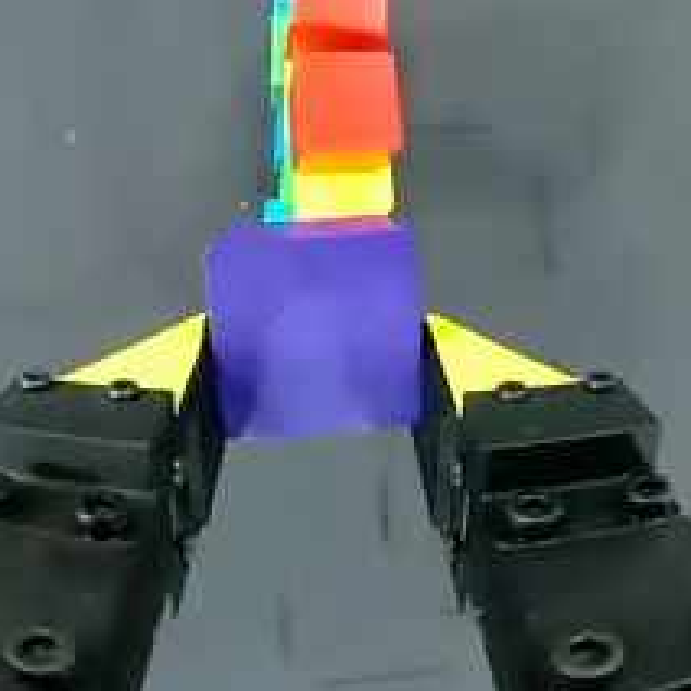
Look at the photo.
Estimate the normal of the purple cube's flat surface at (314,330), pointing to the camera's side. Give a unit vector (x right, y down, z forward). [0.13, 0.28, -0.95]
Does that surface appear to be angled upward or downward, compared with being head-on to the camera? downward
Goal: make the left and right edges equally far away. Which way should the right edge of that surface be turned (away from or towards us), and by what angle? turn it 5 degrees towards us
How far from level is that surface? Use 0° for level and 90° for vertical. 15 degrees
